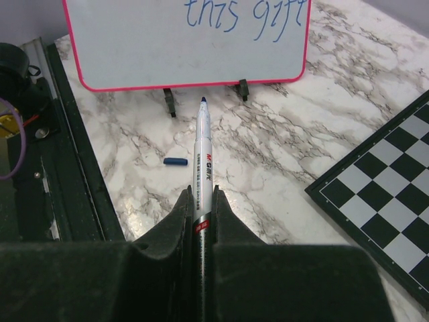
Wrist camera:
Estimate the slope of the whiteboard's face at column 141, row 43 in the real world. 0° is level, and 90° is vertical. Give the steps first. Normal (right, down, forward): (0.28, 0.33, -0.90)
Up: (-0.14, -0.50, -0.85)
Result: 56°
